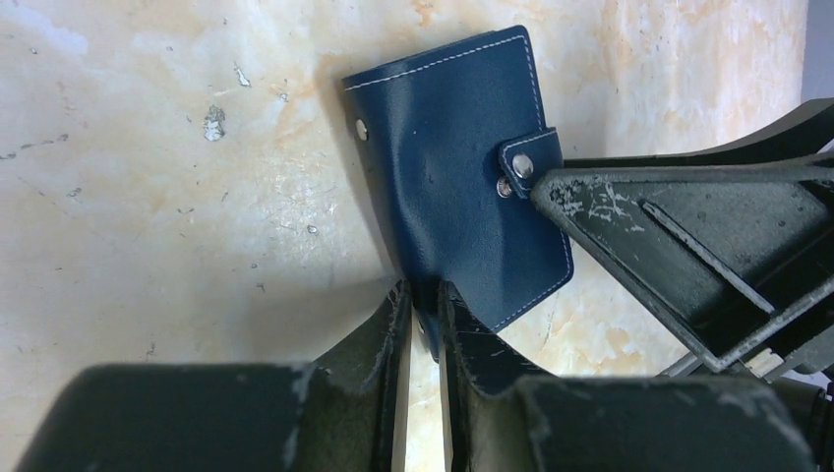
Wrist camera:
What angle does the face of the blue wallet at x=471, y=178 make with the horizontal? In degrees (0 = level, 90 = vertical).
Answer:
8 degrees
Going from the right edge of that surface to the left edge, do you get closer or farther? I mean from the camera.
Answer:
closer
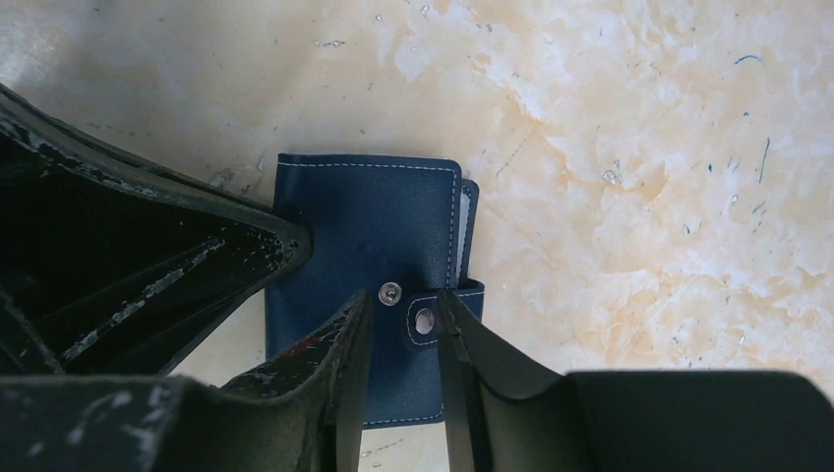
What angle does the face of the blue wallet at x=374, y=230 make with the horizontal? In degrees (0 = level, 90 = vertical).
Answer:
6 degrees
